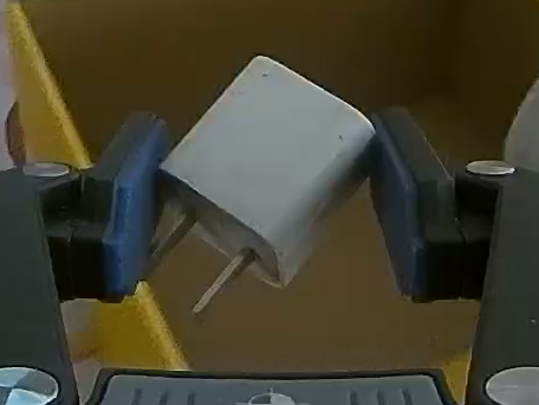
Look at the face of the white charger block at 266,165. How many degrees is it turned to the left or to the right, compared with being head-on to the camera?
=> 2 degrees to the left
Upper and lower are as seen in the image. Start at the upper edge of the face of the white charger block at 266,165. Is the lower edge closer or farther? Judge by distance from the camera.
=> closer
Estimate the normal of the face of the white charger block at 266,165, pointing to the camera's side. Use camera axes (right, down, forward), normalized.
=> x=-0.03, y=-0.43, z=-0.90
